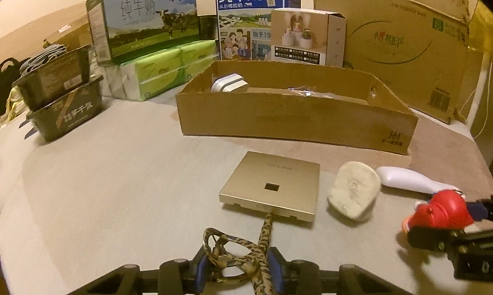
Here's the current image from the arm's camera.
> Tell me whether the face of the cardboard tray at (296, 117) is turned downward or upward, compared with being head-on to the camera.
Down.
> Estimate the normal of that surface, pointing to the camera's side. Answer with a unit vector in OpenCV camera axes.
x=-0.13, y=0.56, z=-0.82
